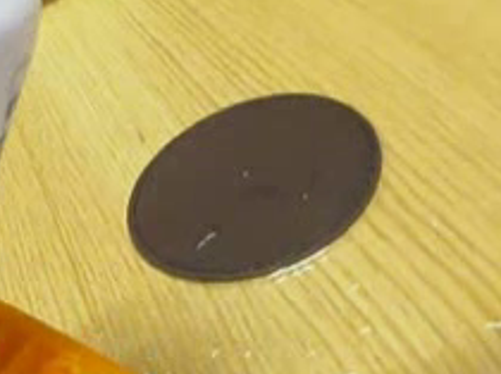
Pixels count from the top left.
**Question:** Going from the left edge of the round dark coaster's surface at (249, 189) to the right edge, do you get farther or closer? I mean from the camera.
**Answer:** Closer

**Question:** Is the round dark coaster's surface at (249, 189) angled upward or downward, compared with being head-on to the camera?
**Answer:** Up

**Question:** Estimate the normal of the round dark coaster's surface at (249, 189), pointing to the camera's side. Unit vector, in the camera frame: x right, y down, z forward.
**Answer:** (-0.27, -0.61, -0.74)

